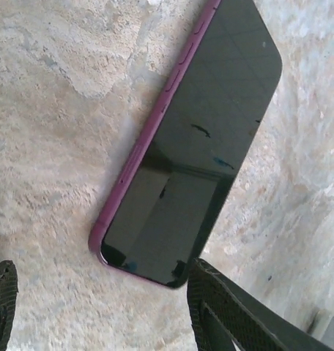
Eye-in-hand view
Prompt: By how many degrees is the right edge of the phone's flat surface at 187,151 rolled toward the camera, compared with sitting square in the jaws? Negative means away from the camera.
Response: -35

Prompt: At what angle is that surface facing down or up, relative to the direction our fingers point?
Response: Up by 14 degrees

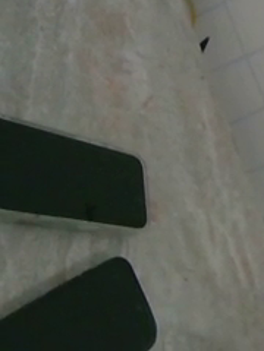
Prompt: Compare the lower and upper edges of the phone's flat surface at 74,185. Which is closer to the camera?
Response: Lower

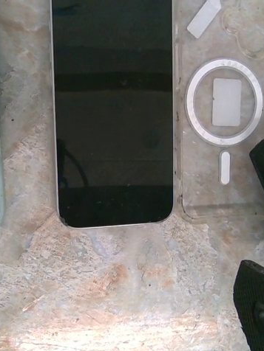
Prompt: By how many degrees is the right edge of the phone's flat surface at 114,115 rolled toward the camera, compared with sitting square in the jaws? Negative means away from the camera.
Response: -12

